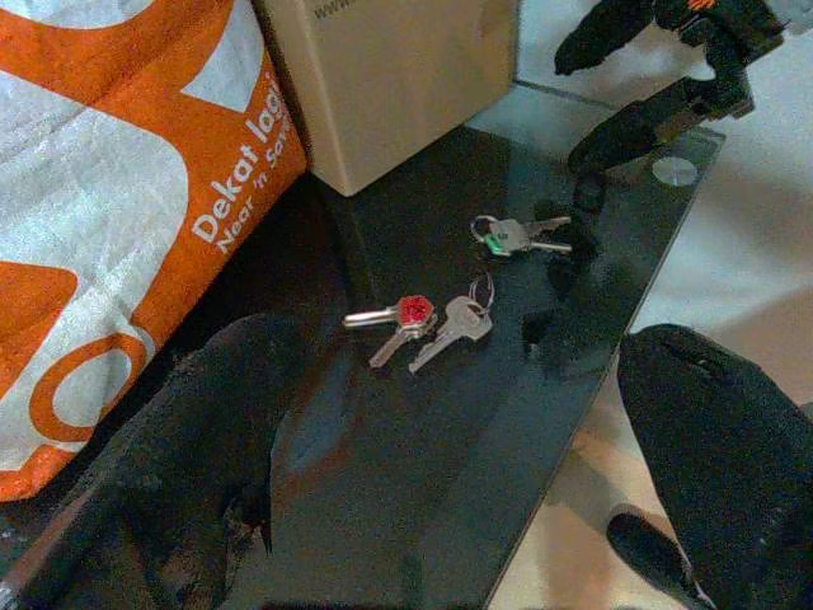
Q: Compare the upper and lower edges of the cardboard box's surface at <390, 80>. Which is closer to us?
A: Upper.
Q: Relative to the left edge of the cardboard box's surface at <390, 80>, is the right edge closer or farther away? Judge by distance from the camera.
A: Farther away.
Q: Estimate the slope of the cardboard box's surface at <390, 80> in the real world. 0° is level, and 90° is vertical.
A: 89°.
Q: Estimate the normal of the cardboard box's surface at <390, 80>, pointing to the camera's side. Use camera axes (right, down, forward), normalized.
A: (0.65, 0.59, -0.48)
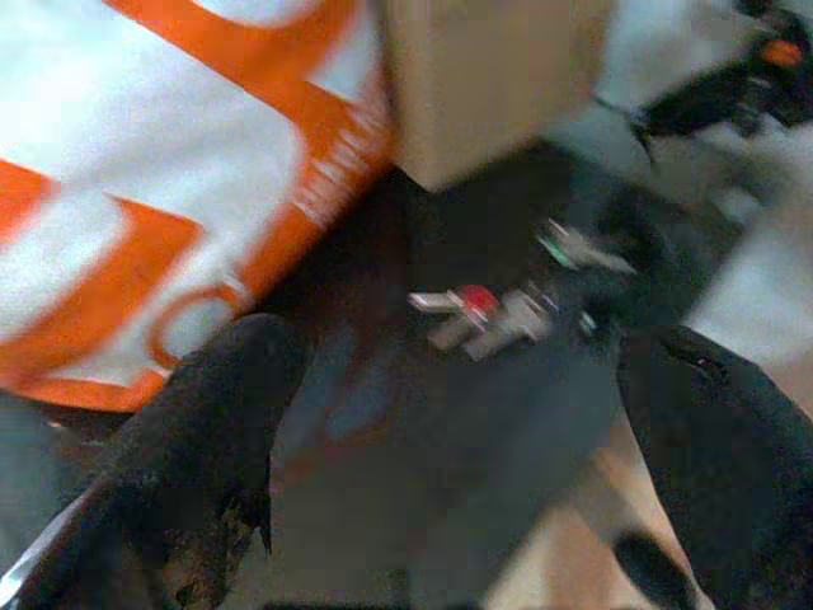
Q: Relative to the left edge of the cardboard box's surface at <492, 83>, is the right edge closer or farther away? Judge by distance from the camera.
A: Farther away.
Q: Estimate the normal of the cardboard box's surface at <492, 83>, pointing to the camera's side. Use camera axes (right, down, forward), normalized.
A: (0.54, 0.68, -0.49)
